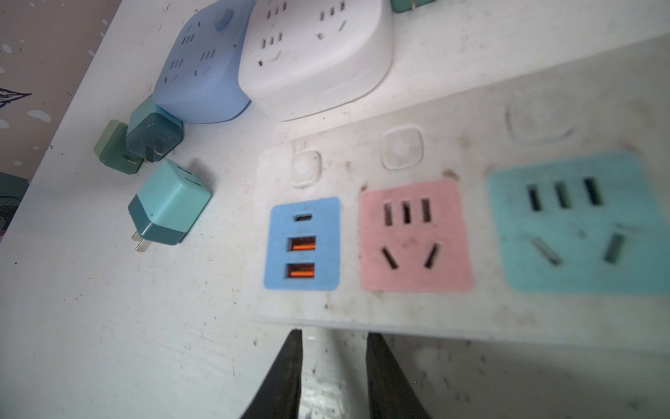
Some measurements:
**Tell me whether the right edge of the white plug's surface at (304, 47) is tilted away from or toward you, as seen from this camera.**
Toward me

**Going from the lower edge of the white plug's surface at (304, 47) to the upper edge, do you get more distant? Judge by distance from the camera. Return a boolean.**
True

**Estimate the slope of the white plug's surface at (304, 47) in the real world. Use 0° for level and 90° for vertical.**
1 degree

